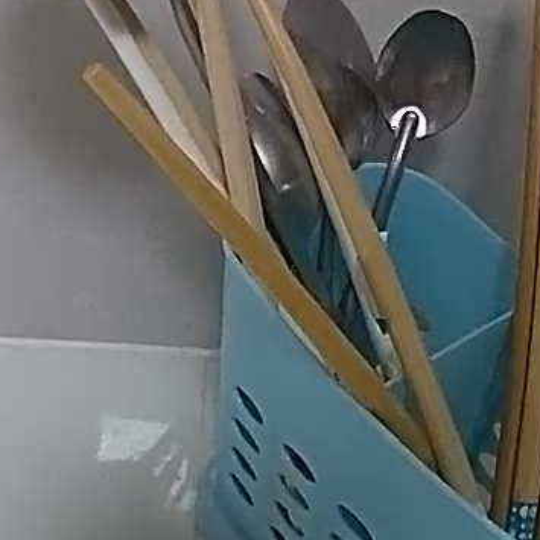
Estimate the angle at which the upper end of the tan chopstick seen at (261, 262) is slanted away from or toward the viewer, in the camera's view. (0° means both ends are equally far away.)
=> Toward the viewer by 39 degrees.
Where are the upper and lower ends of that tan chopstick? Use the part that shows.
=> (88, 67) and (428, 463)
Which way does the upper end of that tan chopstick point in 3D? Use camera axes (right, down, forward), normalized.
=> x=-0.52, y=-0.62, z=-0.59
